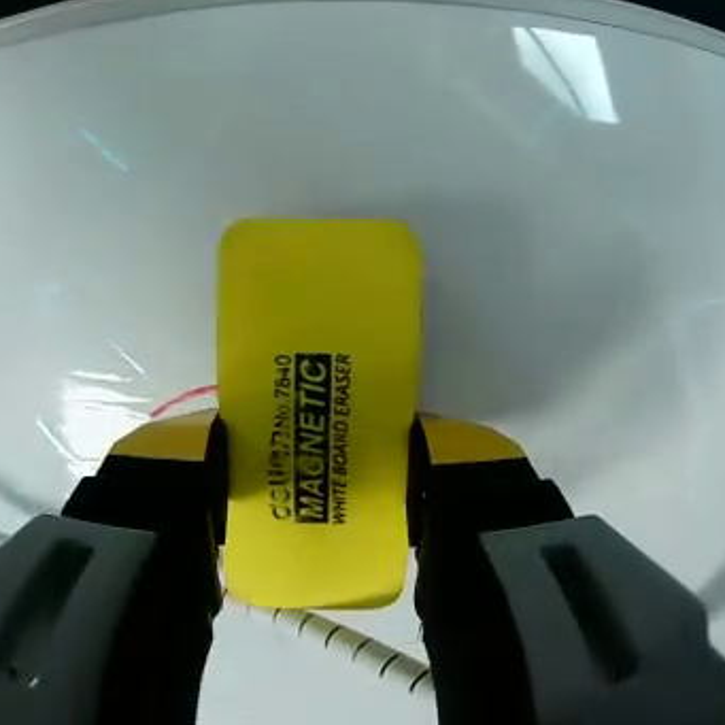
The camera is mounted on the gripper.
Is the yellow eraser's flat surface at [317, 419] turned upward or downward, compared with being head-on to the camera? down
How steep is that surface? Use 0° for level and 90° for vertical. 1 deg
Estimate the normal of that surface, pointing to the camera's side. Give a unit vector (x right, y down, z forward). (0.09, 0.13, -0.99)
